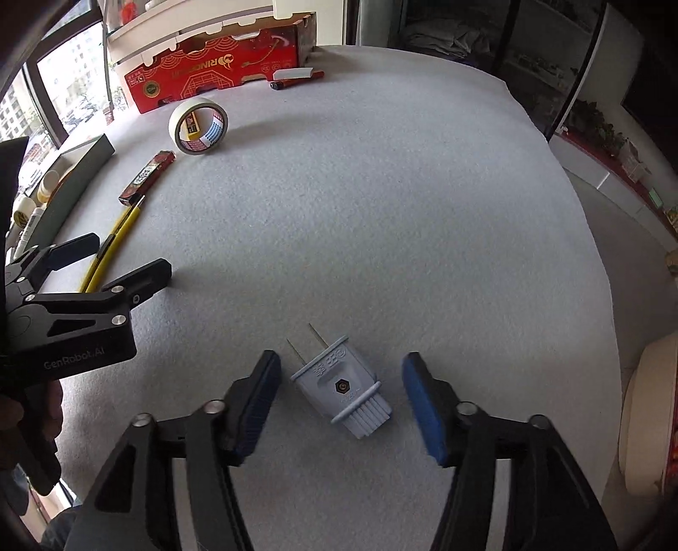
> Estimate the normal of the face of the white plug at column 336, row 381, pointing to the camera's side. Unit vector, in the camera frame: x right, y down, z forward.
[-0.09, -0.28, -0.96]
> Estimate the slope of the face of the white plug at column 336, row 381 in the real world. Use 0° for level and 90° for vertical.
12 degrees
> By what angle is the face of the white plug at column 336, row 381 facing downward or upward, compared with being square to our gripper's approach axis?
28 degrees up
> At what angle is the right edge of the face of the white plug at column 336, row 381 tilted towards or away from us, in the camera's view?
5 degrees towards
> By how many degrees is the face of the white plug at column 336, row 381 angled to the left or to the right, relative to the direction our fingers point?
5 degrees left
